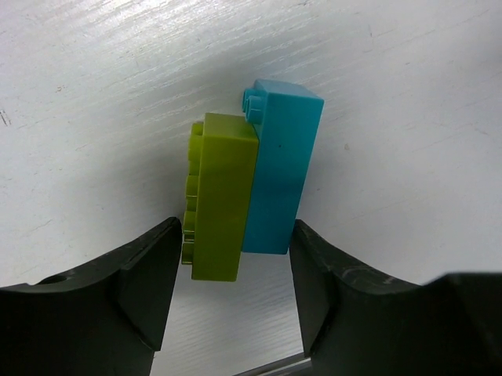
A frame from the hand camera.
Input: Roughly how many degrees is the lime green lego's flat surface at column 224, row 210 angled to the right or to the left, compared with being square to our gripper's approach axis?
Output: to the right by 5°
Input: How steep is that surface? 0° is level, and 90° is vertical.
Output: 2°
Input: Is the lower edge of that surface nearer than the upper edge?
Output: no
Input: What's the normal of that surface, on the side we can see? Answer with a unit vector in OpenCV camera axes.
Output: (0.09, 0.47, -0.88)
